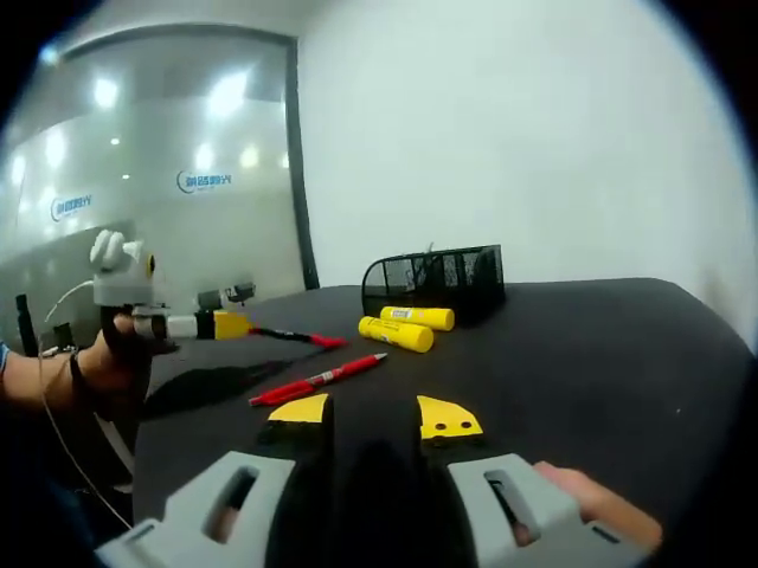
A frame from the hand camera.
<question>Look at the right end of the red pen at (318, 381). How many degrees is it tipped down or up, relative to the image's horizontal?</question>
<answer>Up by 21 degrees</answer>
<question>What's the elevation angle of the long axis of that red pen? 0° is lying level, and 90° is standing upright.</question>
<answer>0 degrees</answer>
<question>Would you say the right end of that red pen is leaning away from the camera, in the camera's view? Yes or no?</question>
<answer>Yes</answer>
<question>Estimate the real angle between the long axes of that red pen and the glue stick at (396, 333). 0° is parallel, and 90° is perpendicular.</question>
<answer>85 degrees</answer>
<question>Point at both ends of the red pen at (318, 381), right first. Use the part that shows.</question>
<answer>(386, 353) and (250, 405)</answer>
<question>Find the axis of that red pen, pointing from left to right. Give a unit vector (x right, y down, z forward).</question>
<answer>[0.80, -0.20, 0.56]</answer>
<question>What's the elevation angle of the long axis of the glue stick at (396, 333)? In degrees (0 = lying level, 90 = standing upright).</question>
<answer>1 degree</answer>
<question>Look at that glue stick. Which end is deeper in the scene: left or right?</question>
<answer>The left end</answer>
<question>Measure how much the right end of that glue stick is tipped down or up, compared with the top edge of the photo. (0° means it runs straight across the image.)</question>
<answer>Down by 14 degrees</answer>
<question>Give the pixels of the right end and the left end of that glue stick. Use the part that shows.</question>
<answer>(433, 342) and (359, 324)</answer>
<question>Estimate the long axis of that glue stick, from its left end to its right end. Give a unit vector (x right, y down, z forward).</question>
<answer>[0.64, 0.03, -0.77]</answer>
